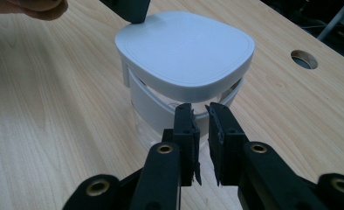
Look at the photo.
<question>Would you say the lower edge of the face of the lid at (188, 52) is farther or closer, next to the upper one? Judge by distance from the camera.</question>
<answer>Closer</answer>
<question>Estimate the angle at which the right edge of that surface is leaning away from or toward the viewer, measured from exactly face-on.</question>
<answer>1 degree toward</answer>
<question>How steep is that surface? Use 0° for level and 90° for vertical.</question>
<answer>11 degrees</answer>
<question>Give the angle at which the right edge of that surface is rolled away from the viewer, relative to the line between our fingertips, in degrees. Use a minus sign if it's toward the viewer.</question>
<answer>-2</answer>
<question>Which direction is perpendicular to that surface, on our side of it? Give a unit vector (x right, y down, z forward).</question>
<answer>(-0.08, -0.64, -0.76)</answer>
